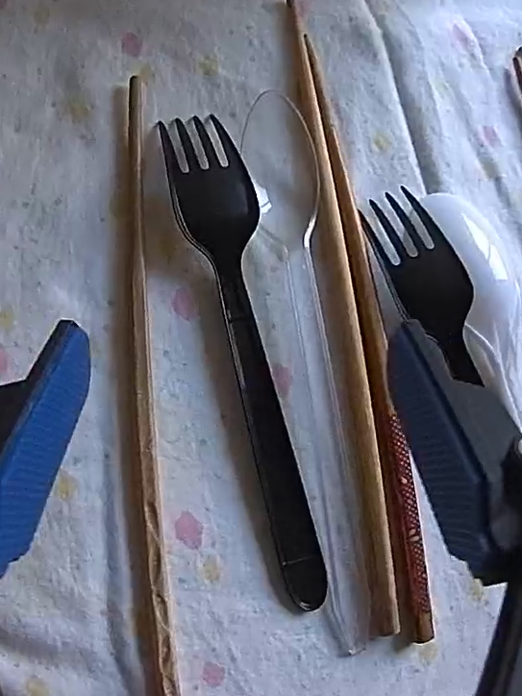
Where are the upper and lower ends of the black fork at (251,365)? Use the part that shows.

(193,114) and (312,611)

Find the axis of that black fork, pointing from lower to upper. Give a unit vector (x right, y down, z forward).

(-0.23, -0.97, 0.01)

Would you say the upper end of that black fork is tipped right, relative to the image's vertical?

No

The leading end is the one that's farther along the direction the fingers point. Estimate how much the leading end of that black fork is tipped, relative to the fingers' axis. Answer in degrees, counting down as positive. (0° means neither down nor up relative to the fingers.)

-58

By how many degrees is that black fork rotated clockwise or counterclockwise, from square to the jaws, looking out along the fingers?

16° counterclockwise

